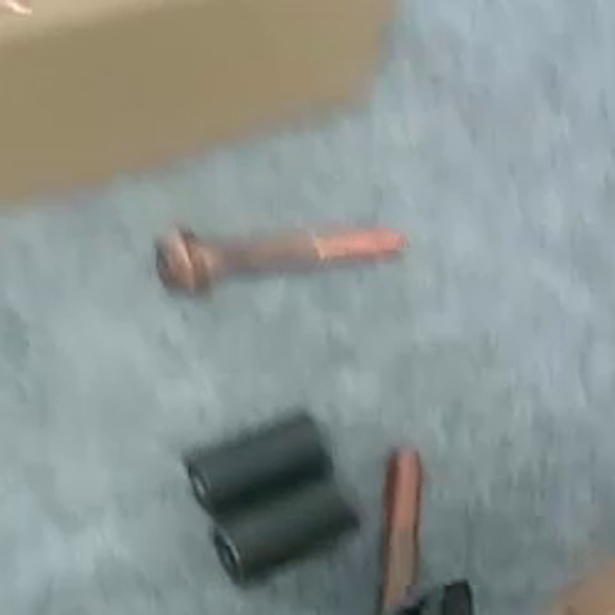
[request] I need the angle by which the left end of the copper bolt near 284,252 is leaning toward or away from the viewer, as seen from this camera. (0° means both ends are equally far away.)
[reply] 20 degrees toward the viewer.
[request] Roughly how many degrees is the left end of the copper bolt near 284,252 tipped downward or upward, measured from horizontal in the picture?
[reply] 6 degrees downward.
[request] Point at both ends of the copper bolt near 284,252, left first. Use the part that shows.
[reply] 157,266 and 405,240
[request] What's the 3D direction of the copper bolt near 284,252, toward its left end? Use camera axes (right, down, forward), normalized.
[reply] (-0.93, 0.14, -0.34)
